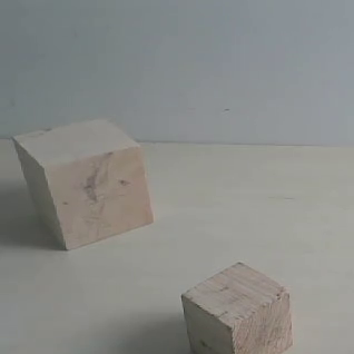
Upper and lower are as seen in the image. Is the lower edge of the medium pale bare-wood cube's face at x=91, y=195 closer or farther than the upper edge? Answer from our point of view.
farther
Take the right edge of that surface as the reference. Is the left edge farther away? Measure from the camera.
no
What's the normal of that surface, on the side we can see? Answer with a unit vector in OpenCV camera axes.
x=0.46, y=0.34, z=-0.82
